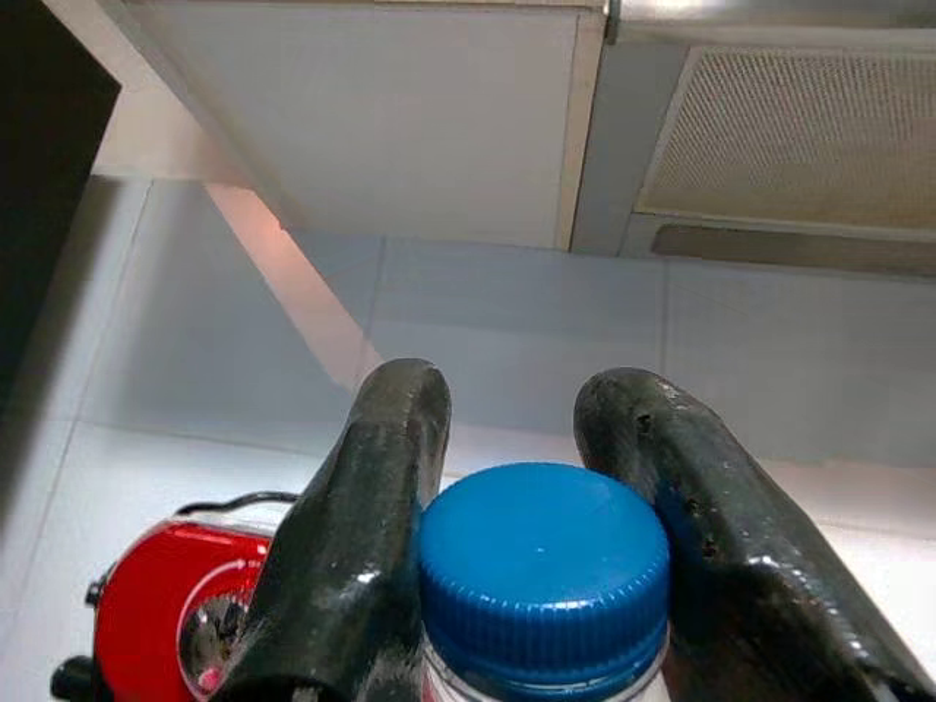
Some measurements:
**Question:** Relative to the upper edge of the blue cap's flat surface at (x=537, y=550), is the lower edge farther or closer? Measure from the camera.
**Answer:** Closer.

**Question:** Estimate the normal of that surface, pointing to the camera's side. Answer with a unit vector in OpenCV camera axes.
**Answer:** [-0.04, -0.85, -0.52]

